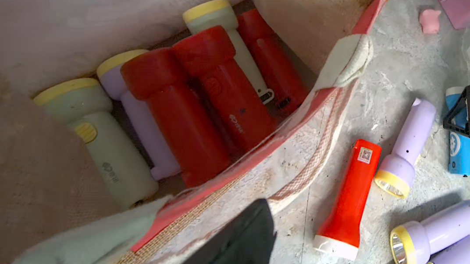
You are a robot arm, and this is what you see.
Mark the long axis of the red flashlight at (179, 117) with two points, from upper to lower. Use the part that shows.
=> (142, 53) and (214, 176)
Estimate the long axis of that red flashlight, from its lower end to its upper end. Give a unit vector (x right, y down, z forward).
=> [-0.50, -0.86, -0.05]
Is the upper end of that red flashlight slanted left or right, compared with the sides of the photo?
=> Left.
